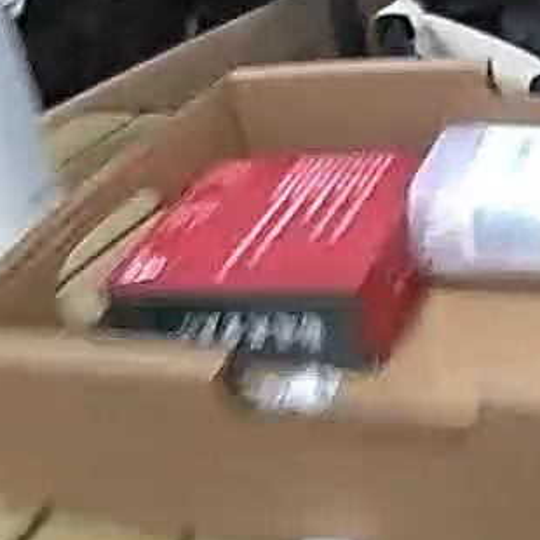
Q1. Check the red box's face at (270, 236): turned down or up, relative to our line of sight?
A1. Up.

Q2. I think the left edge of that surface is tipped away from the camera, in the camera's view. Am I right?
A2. Yes.

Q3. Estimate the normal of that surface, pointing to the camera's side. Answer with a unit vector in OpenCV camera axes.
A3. [-0.24, -0.84, -0.49]

